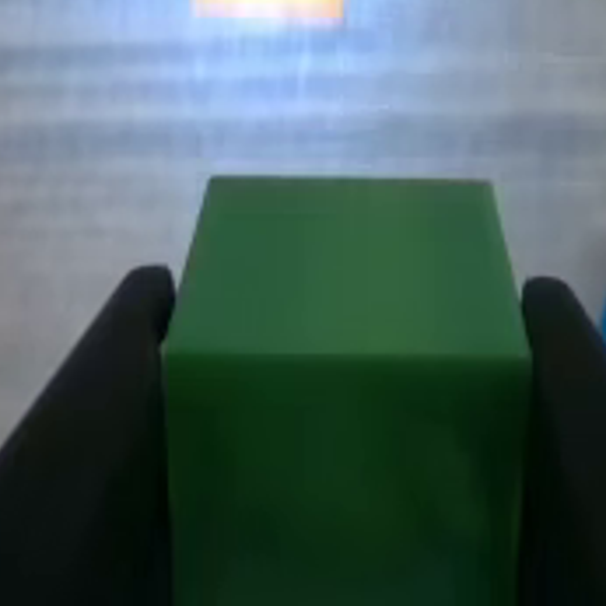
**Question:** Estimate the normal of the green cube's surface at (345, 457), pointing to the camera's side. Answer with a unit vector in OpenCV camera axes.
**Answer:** [-0.02, 0.46, -0.89]

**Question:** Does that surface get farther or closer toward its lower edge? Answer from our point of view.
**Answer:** farther

